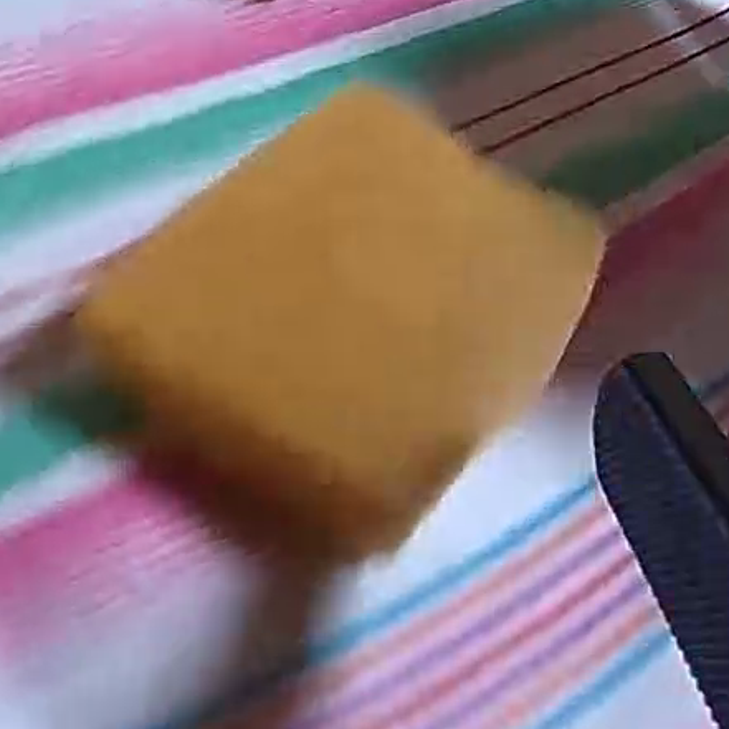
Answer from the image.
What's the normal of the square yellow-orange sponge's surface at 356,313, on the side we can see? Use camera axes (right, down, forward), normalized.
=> x=0.22, y=-0.36, z=-0.91
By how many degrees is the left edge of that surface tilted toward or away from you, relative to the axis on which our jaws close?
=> 6 degrees toward
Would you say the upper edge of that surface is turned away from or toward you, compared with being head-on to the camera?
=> away
